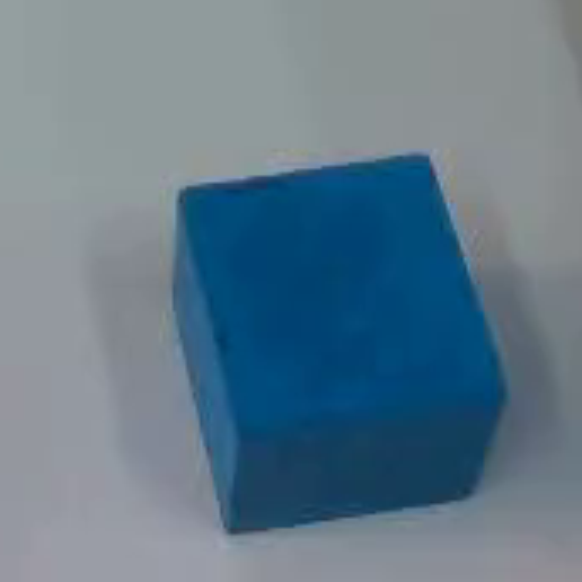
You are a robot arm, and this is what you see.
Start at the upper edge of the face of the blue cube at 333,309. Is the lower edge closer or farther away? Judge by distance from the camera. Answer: closer
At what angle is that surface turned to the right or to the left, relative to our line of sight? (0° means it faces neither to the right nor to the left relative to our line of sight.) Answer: 3° to the right
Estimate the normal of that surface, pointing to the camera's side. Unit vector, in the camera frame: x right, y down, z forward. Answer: [0.03, -0.44, -0.90]
